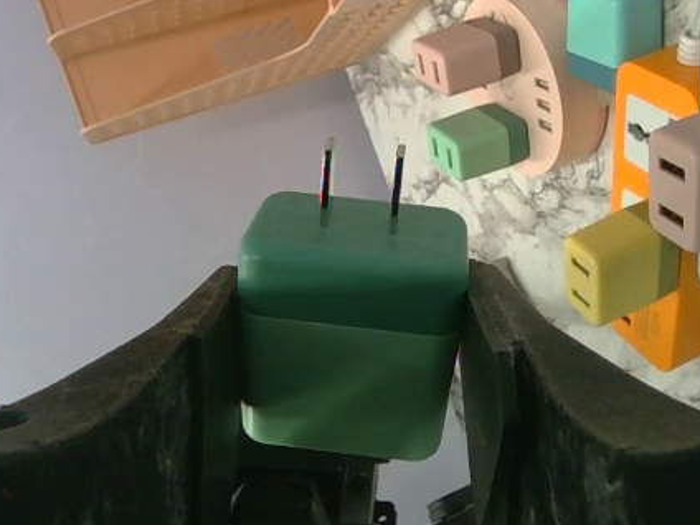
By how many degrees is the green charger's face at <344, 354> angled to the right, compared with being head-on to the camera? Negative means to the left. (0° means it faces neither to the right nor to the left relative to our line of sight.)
-6
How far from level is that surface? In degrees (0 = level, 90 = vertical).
66 degrees
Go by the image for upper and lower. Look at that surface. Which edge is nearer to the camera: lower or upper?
upper
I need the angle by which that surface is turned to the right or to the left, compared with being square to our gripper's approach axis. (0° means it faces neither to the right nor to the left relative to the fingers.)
left by 2 degrees
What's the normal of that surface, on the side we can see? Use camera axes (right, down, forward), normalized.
(-0.08, 0.45, -0.89)
